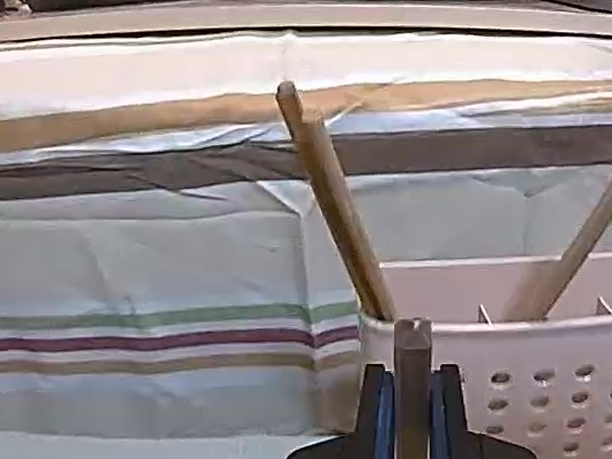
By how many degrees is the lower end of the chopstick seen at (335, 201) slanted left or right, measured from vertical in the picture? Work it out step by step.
Ends: lower (386, 322); upper (285, 81)
Result: 23° right
